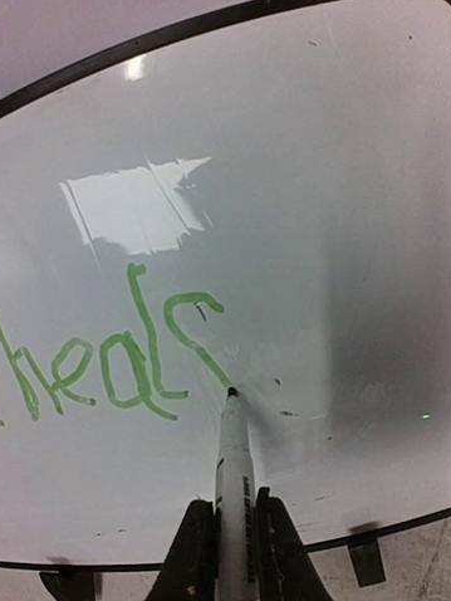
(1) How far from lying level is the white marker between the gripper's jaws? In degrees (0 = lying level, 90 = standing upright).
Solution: 43 degrees
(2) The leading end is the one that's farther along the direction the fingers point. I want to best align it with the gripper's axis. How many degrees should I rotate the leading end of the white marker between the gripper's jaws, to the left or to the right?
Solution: 0 degrees
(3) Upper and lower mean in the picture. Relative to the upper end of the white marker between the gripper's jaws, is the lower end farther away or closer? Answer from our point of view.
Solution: closer
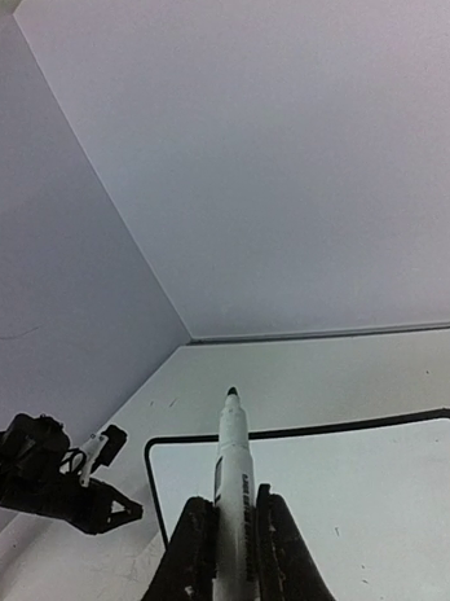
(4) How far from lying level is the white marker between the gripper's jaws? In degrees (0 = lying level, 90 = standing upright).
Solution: 6 degrees
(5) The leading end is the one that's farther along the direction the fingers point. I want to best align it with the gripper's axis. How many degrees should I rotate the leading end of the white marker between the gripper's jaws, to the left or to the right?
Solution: 0 degrees
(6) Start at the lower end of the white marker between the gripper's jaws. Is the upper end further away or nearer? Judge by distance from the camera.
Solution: further away
